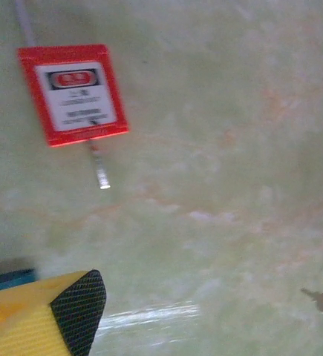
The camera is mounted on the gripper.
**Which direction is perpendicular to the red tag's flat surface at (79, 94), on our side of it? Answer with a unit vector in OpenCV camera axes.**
(0.30, 0.07, -0.95)

